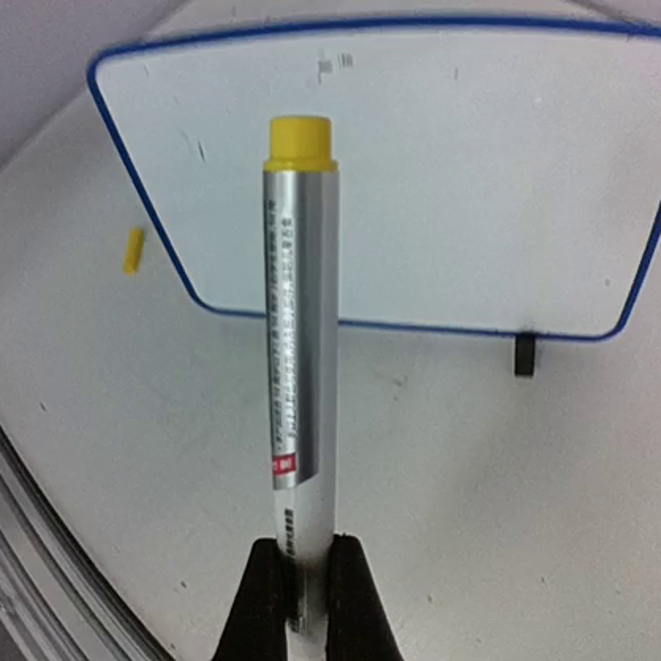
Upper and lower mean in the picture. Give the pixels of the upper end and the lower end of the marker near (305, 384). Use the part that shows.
(300, 117) and (310, 652)

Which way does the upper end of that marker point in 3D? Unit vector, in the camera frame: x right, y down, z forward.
[-0.01, -0.96, -0.26]

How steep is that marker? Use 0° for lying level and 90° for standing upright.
35 degrees.

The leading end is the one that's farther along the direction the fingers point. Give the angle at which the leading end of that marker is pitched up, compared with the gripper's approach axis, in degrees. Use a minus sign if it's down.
74

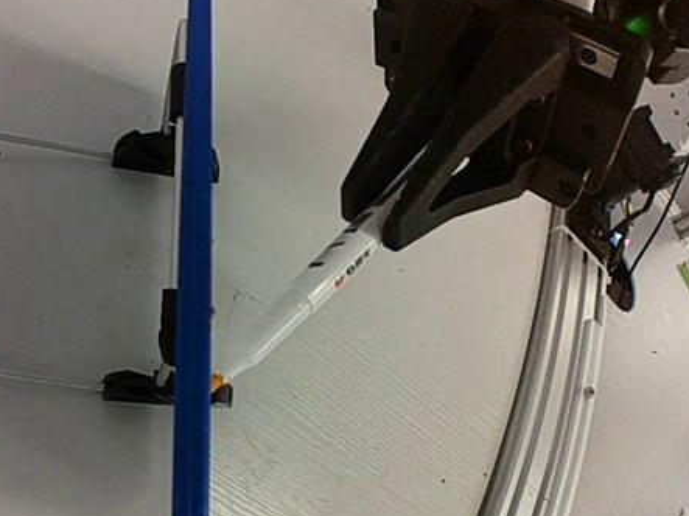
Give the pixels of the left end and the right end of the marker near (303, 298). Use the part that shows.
(210, 387) and (393, 206)

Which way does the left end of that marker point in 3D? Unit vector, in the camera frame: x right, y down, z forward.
[-0.64, 0.64, -0.43]

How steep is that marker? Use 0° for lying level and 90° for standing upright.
15 degrees.

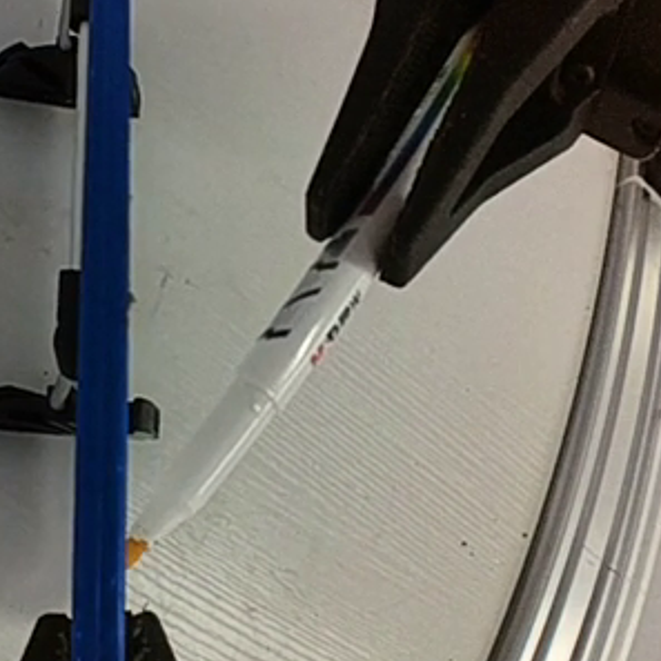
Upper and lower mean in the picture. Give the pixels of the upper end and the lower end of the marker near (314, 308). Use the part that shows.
(479, 36) and (130, 566)

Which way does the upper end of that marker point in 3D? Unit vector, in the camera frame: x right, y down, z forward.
[0.53, -0.81, 0.27]

